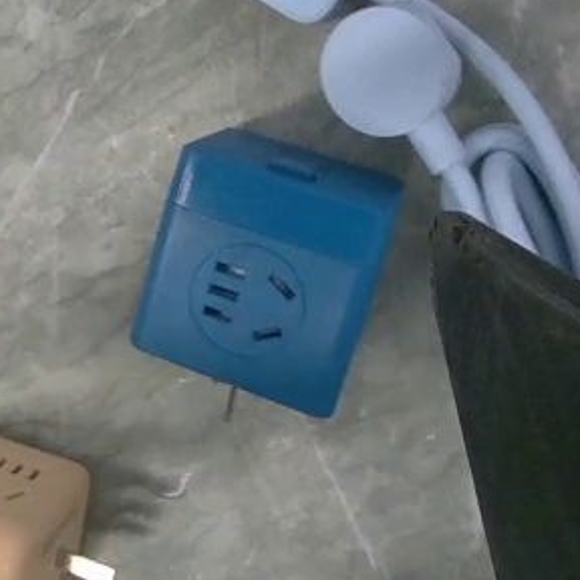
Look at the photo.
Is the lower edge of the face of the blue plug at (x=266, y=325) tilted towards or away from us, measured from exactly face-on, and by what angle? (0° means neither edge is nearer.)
Away by 19 degrees.
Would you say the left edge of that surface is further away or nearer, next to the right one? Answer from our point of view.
Further away.
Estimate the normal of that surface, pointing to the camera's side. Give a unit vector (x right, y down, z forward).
(-0.14, 0.29, -0.95)
